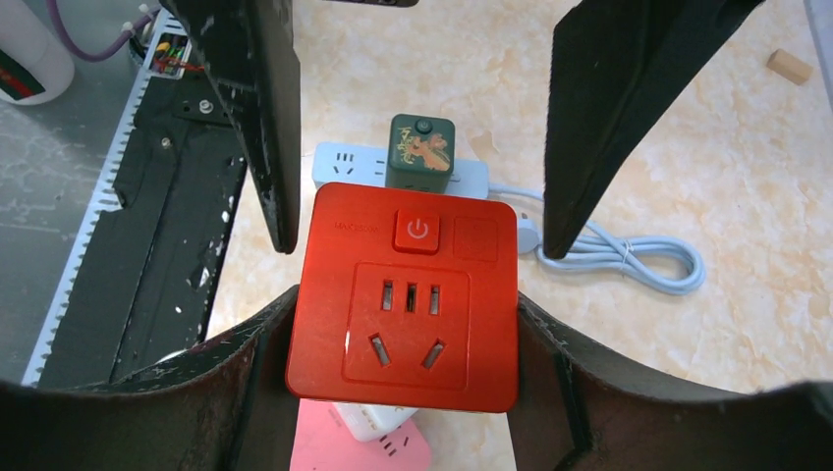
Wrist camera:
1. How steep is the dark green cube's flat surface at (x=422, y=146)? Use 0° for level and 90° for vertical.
1 degree
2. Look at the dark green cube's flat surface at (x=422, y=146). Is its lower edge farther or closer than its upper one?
Closer
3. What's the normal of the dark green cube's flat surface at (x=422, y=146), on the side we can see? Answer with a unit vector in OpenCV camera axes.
(0.11, -0.32, -0.94)
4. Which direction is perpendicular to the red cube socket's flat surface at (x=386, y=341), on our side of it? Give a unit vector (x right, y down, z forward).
(0.10, -0.36, -0.93)
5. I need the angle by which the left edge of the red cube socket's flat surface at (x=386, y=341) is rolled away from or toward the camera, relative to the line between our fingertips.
Toward the camera by 5 degrees
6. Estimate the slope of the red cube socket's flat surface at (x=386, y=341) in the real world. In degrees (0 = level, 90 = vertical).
2 degrees
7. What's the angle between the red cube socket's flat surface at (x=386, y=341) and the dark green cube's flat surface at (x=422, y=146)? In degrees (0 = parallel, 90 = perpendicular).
2 degrees
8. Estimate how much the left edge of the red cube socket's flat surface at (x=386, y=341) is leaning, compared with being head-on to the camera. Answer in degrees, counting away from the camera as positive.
-2
